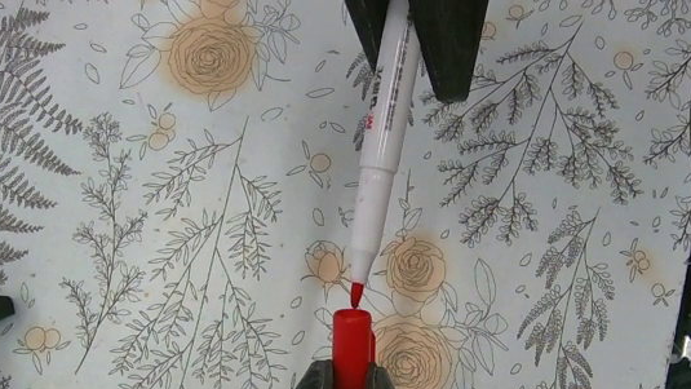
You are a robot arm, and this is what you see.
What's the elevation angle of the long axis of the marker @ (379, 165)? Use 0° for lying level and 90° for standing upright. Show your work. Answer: Ends: upper (408, 0); lower (354, 307)
Axis, lower to upper (right, down, forward): (0.17, -0.98, 0.05)
Up: (-0.05, -0.36, -0.93)
Result: 18 degrees
